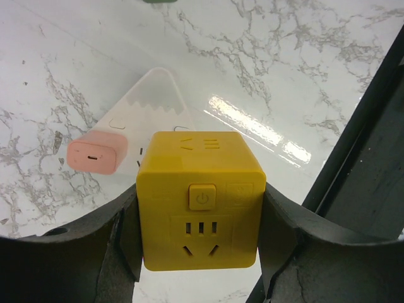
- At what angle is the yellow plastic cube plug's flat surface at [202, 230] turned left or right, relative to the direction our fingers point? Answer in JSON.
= {"direction": "right", "degrees": 5}
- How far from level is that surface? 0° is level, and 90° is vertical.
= 14°
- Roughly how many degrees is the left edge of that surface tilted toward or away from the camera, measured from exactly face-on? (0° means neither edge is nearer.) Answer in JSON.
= {"direction": "toward", "degrees": 4}
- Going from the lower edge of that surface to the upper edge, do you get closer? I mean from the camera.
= Yes
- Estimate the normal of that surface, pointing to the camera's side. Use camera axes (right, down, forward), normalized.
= (0.05, 0.30, -0.95)
